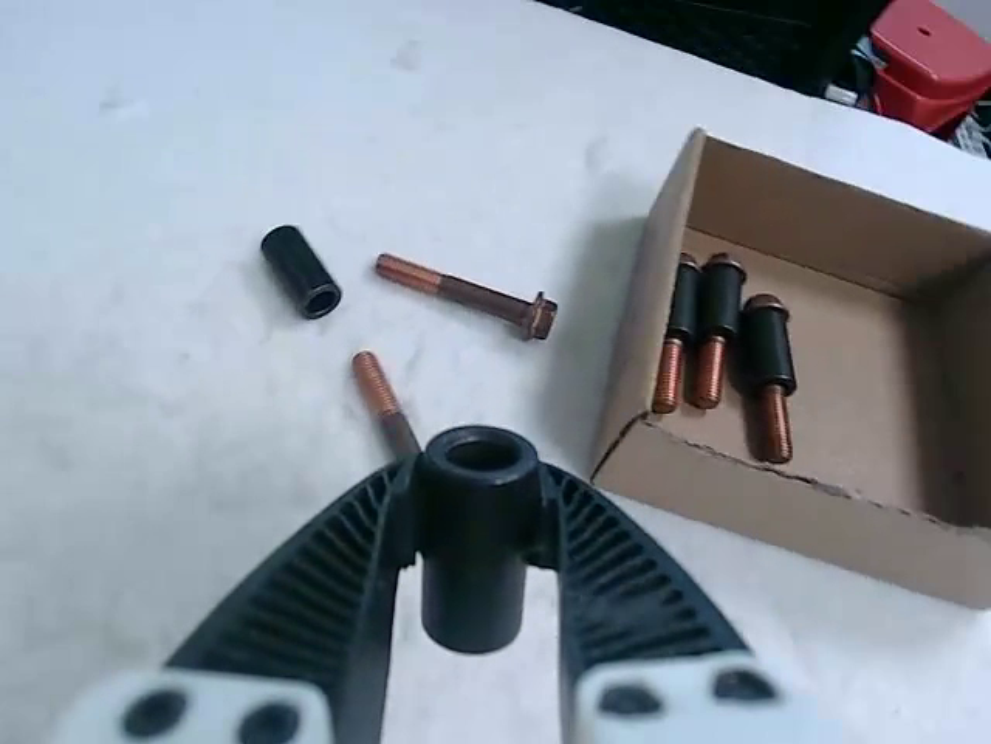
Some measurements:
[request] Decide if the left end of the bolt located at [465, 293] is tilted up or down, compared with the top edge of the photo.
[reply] up
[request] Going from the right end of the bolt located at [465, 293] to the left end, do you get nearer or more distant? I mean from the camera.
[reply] more distant
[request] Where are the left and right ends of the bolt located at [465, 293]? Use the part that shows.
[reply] [376, 263] and [552, 323]
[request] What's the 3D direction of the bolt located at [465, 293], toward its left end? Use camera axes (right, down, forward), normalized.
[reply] [-0.93, -0.33, 0.14]
